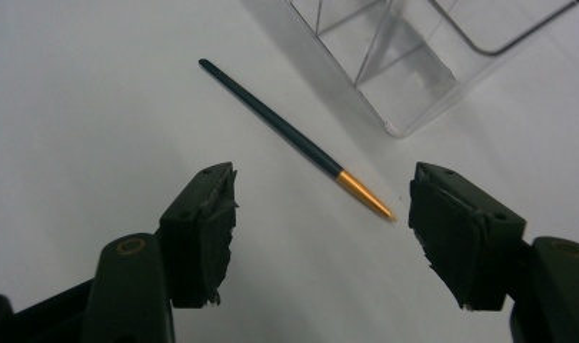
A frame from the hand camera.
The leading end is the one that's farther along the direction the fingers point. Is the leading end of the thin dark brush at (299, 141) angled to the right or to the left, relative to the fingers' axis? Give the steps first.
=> Ends: left (200, 59); right (394, 219)
Axis, right to left (right, down, forward): x=-0.75, y=-0.64, z=0.15
Fingers: x=0.01, y=-0.31, z=0.95
Result: left
